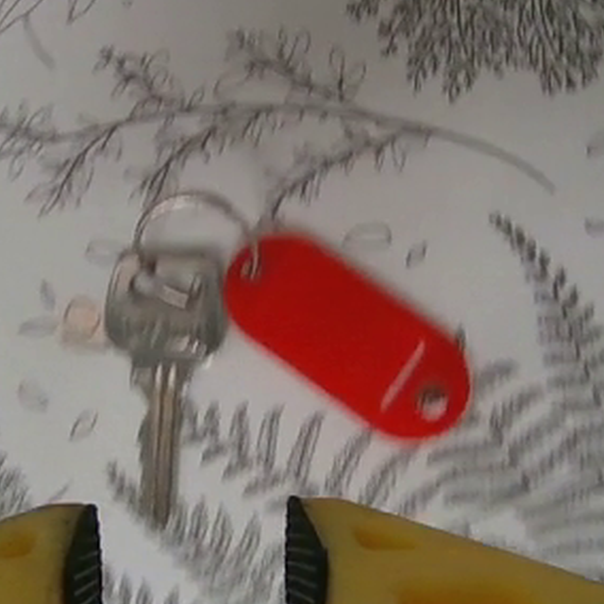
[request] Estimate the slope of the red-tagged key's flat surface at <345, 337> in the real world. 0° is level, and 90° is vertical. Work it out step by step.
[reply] Normal (right, down, forward): [-0.03, -0.01, -1.00]
Up: [-0.09, 0.08, -0.99]
Result: 6°.
